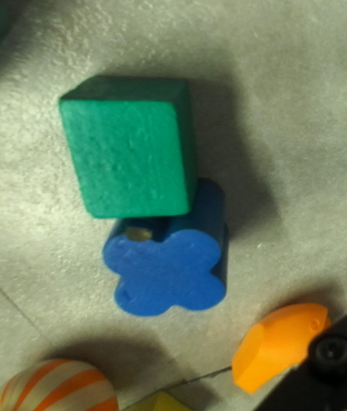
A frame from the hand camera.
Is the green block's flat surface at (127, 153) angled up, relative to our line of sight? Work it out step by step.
Normal (right, down, forward): x=-0.16, y=0.48, z=-0.87
Result: No.

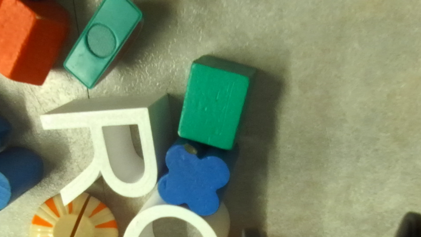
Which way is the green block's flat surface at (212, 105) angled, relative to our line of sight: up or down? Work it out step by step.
Normal (right, down, forward): x=-0.21, y=0.21, z=-0.96
Result: Down.

